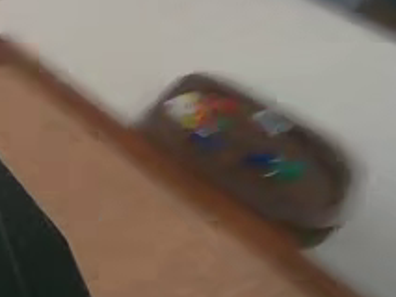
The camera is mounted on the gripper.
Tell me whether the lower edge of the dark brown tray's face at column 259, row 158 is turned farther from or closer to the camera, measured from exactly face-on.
Closer.
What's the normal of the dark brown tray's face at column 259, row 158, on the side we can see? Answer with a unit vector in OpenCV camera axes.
(0.43, -0.74, -0.52)
